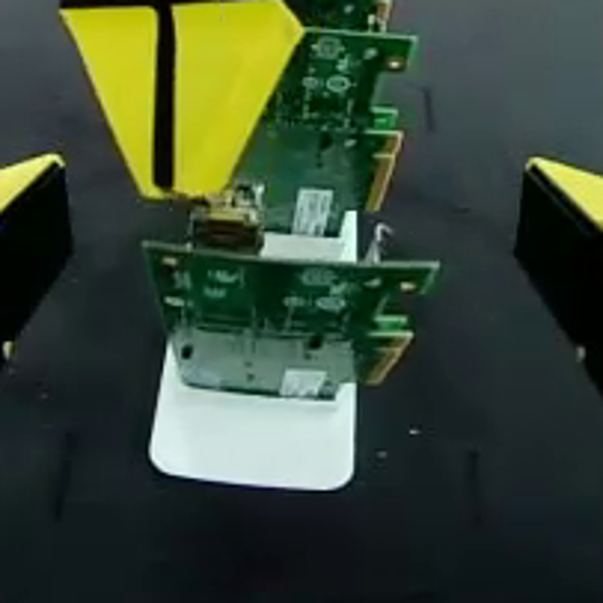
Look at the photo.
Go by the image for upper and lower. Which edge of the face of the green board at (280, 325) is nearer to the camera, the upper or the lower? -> upper
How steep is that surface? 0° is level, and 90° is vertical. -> 89 degrees
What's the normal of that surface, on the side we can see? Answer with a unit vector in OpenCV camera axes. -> [-0.04, 0.91, -0.42]
